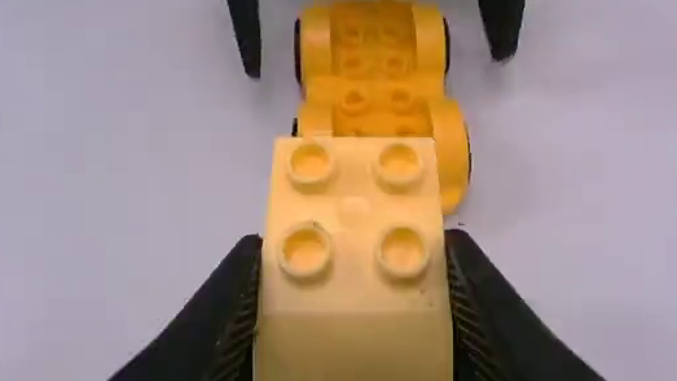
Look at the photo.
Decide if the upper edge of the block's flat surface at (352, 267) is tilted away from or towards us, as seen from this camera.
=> away
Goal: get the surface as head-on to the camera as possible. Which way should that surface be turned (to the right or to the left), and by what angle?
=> turn it 4° right
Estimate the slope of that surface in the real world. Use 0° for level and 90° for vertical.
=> 4°
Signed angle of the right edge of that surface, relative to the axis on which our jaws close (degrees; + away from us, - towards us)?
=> -2
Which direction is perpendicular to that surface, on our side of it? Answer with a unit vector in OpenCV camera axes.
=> x=-0.08, y=-0.41, z=-0.91
